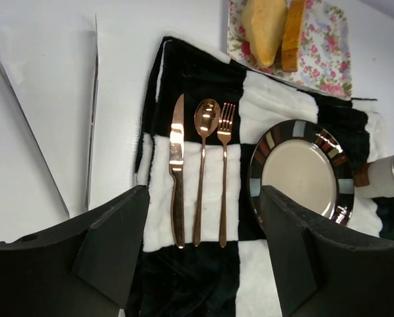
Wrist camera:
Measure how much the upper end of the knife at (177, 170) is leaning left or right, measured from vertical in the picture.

0 degrees.

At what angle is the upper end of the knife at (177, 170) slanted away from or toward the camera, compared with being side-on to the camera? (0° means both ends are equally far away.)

Away by 7 degrees.

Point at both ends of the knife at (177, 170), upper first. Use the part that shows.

(177, 93) and (177, 248)

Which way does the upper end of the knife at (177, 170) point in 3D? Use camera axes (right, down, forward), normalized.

[-0.01, -0.99, 0.16]

